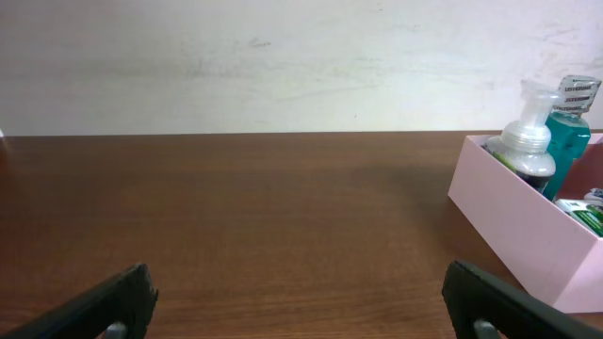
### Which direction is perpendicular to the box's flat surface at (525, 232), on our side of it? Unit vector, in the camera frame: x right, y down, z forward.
x=-1.00, y=0.05, z=-0.04

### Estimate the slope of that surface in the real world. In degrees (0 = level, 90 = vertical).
88 degrees

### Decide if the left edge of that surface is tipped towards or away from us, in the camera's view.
Away

